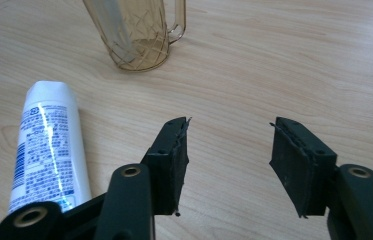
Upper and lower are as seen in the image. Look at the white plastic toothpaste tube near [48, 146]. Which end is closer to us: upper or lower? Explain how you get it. Ends: upper [48, 81]; lower [48, 215]
Axis, lower to upper (right, down, forward): [-0.29, -0.82, 0.49]
Result: lower
